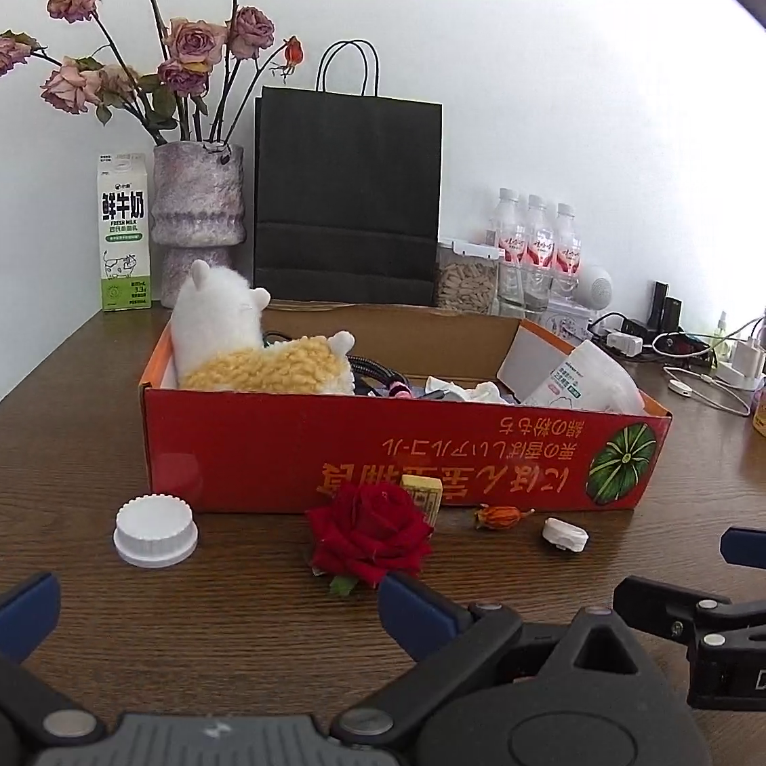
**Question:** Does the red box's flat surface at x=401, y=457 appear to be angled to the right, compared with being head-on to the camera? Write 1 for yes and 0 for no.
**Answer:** 1

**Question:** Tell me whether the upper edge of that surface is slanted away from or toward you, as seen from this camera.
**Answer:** Toward me

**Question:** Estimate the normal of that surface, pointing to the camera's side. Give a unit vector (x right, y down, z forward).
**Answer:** x=0.25, y=0.42, z=-0.87

